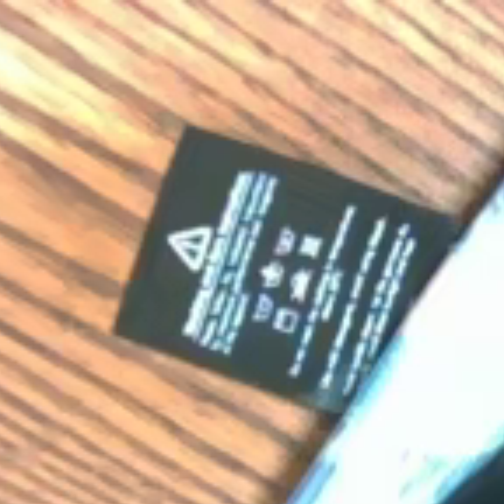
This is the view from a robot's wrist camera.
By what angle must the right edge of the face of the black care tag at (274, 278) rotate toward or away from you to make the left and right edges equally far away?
turn it away from me by 5 degrees
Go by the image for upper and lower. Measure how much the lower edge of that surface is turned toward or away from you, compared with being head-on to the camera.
toward by 10 degrees
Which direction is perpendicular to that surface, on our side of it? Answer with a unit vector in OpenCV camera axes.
[-0.10, -0.19, -0.98]
